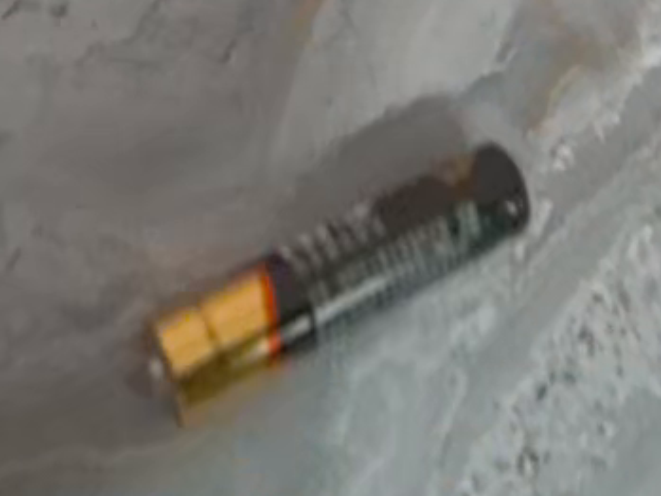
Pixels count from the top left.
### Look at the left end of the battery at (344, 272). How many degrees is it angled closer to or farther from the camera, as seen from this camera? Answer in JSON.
{"direction": "closer", "degrees": 18}

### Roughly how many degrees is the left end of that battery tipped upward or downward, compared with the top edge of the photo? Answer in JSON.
{"direction": "down", "degrees": 28}

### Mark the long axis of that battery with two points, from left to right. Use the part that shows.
(155, 373) and (523, 176)

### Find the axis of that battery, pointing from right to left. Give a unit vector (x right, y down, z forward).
[-0.87, 0.39, -0.30]

